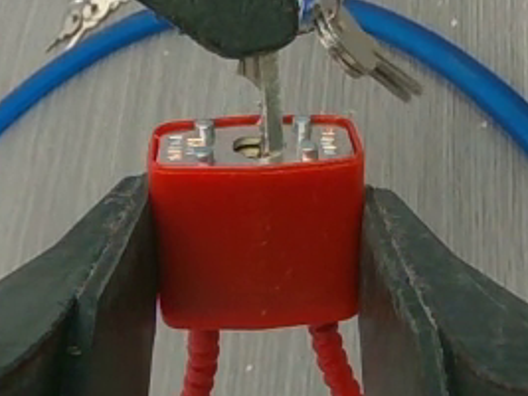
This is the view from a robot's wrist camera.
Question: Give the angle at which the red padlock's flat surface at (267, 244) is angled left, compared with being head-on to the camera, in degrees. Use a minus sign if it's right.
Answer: -3

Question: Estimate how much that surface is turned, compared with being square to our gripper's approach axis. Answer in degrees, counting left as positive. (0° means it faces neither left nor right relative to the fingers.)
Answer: -3

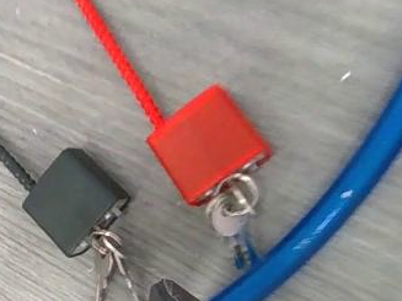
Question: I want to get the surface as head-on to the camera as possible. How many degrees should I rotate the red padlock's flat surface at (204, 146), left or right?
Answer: Turn it 12° right.

